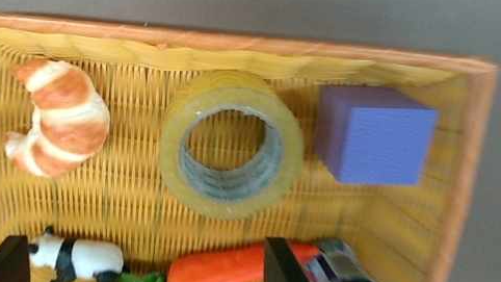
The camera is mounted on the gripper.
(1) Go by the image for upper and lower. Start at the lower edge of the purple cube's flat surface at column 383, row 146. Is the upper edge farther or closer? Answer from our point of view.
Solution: closer
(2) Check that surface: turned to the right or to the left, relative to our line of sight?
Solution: to the right
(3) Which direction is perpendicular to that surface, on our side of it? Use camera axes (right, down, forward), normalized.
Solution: (0.14, 0.36, -0.92)
